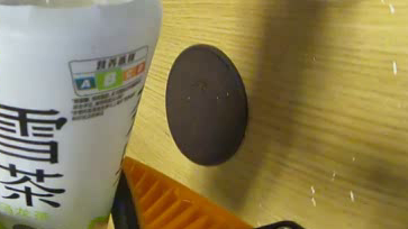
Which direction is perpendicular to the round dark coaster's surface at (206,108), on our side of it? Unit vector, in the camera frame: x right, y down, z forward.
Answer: x=-0.79, y=0.13, z=-0.60
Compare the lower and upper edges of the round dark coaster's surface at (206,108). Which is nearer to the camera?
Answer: upper
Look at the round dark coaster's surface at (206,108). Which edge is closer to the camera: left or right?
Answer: right
